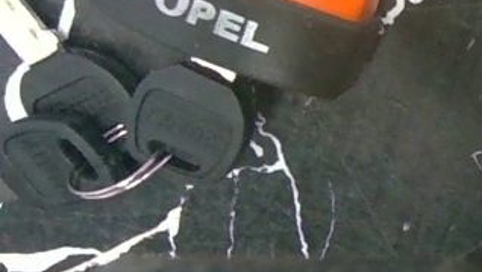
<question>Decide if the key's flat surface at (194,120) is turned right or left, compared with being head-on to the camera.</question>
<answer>left</answer>
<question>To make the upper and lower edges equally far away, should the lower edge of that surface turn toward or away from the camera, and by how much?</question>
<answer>turn it toward the camera by 19 deg</answer>
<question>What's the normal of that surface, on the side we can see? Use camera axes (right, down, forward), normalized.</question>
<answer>x=-0.49, y=0.29, z=-0.82</answer>
